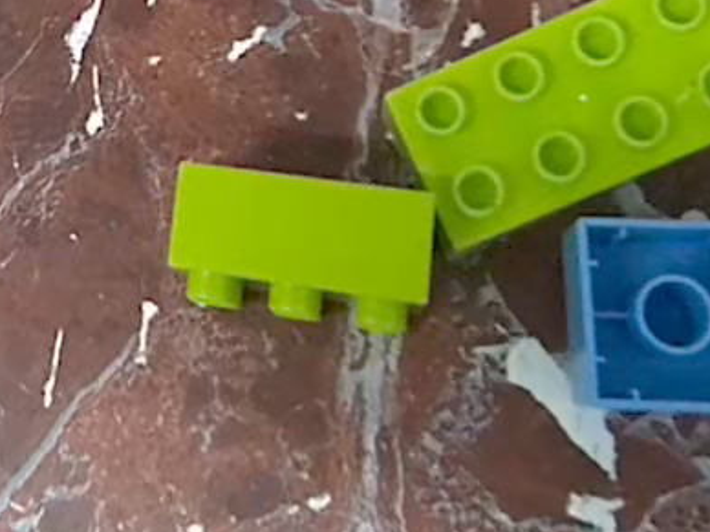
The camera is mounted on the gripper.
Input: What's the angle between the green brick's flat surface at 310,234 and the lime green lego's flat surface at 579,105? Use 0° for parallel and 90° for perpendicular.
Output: 1°
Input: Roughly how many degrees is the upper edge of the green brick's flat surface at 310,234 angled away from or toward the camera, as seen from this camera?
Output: away by 7°
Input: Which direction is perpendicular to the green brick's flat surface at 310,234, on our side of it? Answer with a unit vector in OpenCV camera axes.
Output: (0.01, -0.10, -1.00)
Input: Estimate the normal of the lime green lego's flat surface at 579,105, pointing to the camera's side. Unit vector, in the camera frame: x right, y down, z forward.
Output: (0.01, -0.11, -0.99)
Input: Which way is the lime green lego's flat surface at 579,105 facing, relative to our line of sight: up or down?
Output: up
